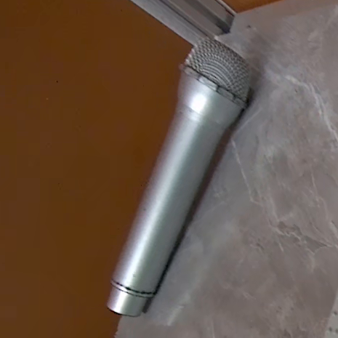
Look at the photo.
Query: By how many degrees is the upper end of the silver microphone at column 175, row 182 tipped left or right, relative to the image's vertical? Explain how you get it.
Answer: Ends: upper column 226, row 46; lower column 125, row 315
Result: right by 21°
